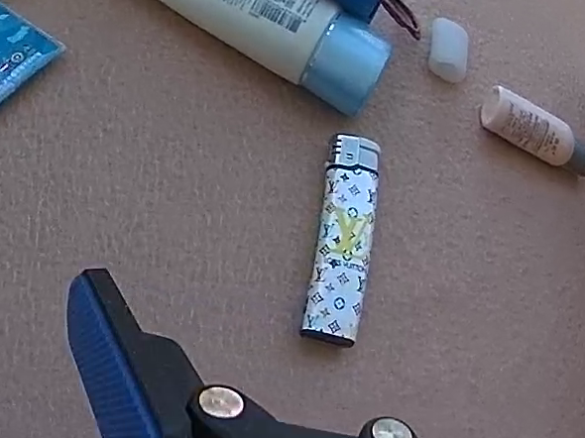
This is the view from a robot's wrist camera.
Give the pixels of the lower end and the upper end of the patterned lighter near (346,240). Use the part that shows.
(331,344) and (353,135)
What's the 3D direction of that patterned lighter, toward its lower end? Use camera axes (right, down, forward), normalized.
(-0.11, 0.90, -0.42)
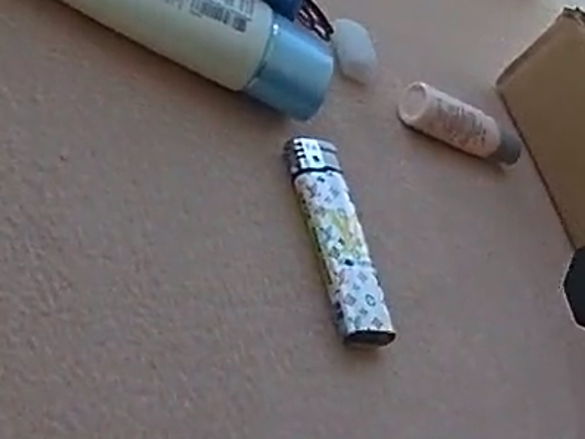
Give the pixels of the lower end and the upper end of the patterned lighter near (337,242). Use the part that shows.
(370,350) and (301,134)
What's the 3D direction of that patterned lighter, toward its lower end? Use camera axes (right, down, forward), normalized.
(0.26, 0.84, -0.48)
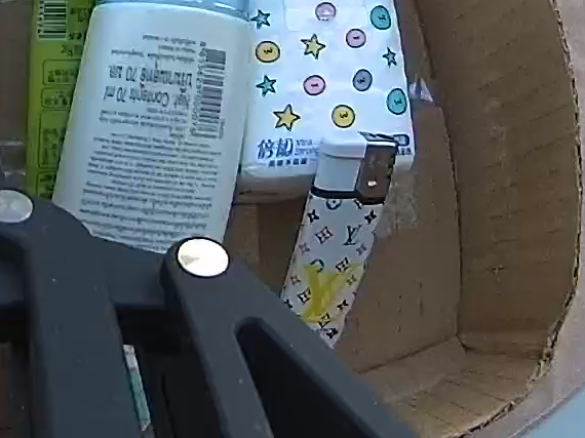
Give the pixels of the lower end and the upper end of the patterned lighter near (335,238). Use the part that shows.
(303,341) and (357,133)
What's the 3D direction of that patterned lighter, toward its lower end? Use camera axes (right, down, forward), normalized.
(-0.16, 0.93, 0.34)
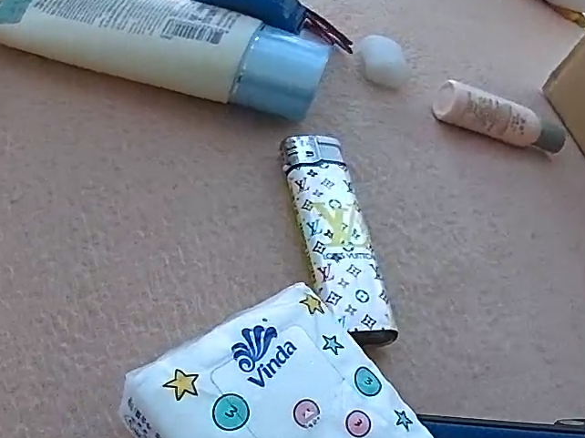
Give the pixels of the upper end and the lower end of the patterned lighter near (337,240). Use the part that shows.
(302,133) and (371,348)
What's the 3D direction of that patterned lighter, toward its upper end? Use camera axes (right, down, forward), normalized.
(-0.22, -0.79, 0.57)
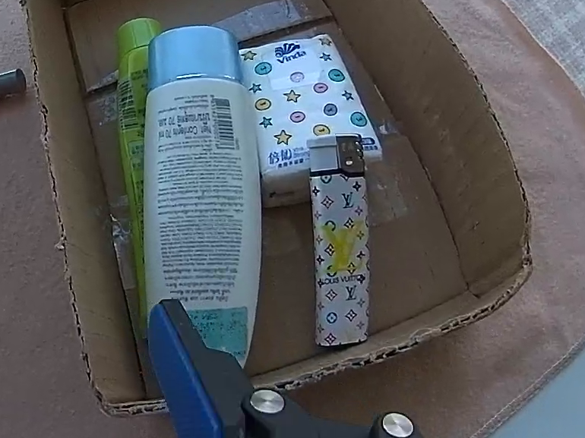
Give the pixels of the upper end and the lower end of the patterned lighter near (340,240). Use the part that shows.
(332,135) and (338,346)
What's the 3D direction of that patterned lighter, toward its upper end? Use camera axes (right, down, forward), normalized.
(-0.07, -0.99, -0.08)
